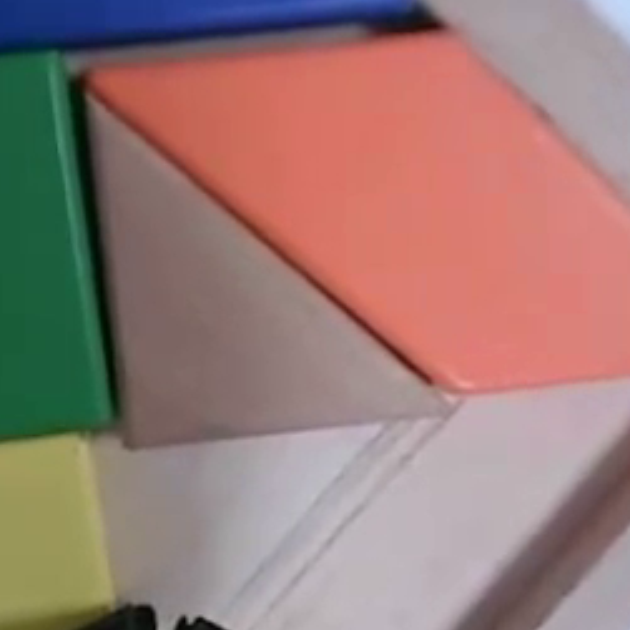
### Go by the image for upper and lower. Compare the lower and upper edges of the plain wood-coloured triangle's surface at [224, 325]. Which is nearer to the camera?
The upper edge

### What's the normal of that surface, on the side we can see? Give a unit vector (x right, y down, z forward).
x=0.17, y=0.15, z=-0.97

